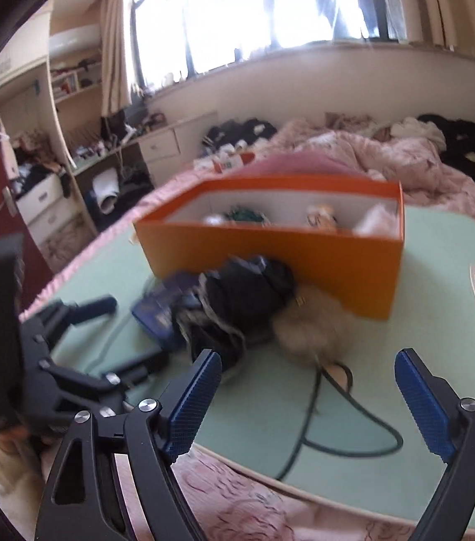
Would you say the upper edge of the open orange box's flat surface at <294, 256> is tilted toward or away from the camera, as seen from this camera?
toward
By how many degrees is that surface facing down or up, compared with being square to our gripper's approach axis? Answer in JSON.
{"direction": "down", "degrees": 26}
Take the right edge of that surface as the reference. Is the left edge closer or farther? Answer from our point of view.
farther
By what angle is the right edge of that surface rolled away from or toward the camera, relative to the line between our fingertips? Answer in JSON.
{"direction": "toward", "degrees": 17}
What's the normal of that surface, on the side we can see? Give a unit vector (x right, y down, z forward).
[-0.48, 0.59, -0.66]
